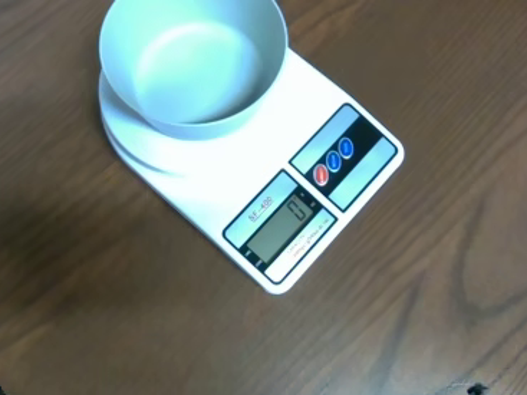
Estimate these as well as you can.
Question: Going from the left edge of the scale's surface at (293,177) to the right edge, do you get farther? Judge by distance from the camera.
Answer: yes

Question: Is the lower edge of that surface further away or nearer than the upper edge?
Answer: nearer

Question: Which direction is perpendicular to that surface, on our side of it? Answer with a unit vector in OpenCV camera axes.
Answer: x=0.12, y=-0.27, z=-0.96

